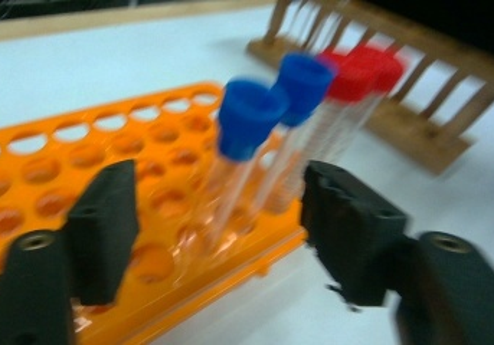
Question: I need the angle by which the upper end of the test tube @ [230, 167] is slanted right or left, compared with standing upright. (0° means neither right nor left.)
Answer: right by 1 degree

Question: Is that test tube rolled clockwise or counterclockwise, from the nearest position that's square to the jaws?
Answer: clockwise

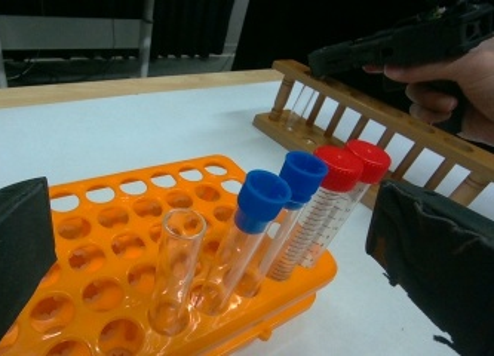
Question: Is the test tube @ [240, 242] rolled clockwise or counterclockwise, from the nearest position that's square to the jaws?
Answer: clockwise

